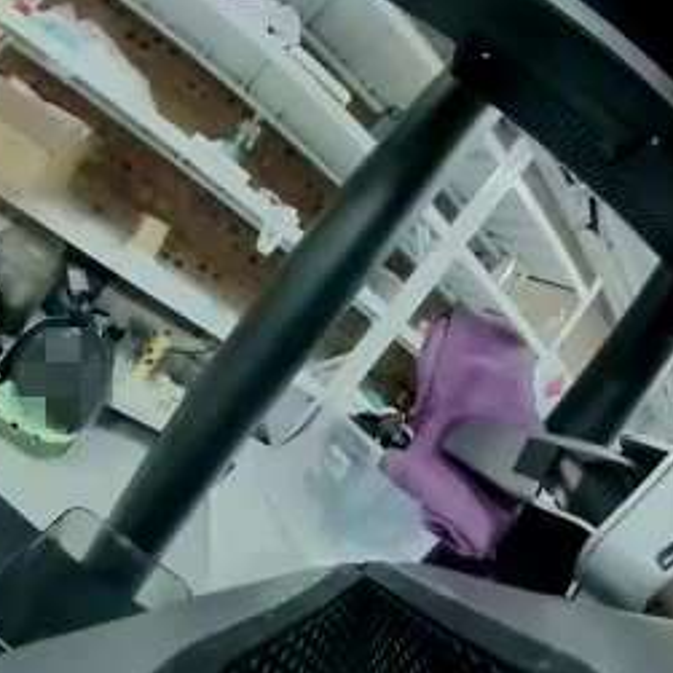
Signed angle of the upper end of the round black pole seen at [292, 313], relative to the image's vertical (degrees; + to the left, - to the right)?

-37

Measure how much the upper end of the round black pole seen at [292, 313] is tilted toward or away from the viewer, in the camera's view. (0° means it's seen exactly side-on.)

Toward the viewer by 5°.

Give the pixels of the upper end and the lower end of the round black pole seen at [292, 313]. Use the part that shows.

[470, 90] and [132, 544]

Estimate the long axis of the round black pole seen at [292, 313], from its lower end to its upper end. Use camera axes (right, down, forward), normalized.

x=0.60, y=-0.80, z=-0.04

